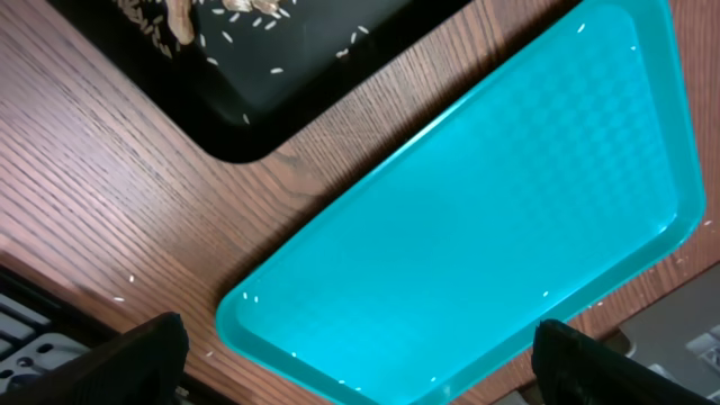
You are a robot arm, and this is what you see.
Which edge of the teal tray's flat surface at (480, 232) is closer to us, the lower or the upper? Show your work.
Normal (right, down, forward): x=0.22, y=0.48, z=-0.85
Result: the upper edge
